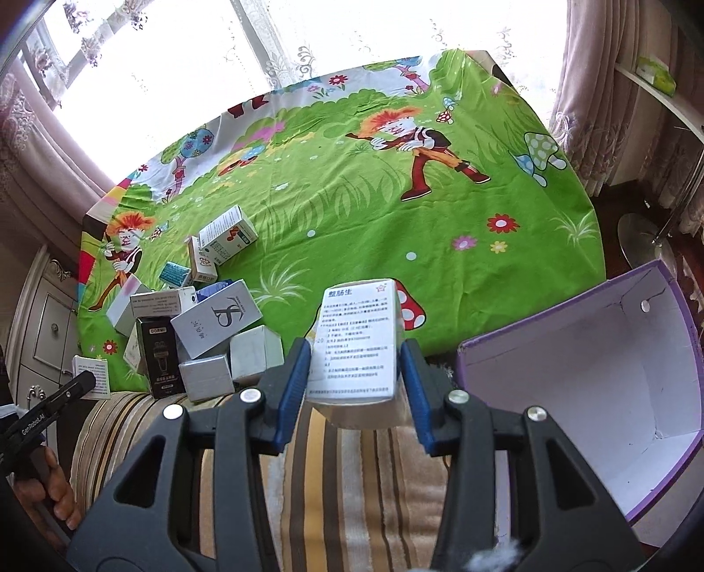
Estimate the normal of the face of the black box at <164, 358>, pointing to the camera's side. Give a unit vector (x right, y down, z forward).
x=0.82, y=0.00, z=-0.58

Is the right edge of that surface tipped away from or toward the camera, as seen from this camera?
Away from the camera.

